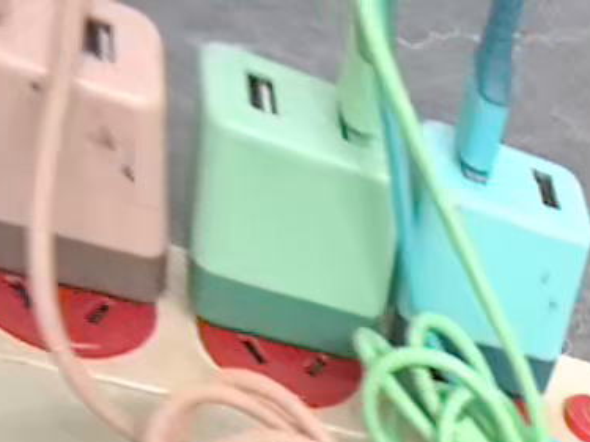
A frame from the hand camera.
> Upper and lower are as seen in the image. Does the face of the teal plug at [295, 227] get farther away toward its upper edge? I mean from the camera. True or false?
false
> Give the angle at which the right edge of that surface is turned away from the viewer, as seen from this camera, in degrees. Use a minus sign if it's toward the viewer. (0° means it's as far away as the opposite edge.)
8
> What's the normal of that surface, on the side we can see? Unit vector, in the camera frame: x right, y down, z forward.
x=0.12, y=0.55, z=-0.83
